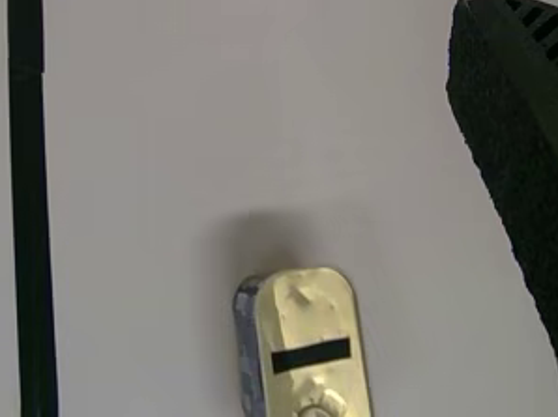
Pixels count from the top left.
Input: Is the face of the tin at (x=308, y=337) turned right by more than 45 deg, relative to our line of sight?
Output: No.
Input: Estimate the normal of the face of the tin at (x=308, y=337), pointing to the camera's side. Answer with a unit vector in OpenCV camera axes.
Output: [0.33, -0.02, -0.94]
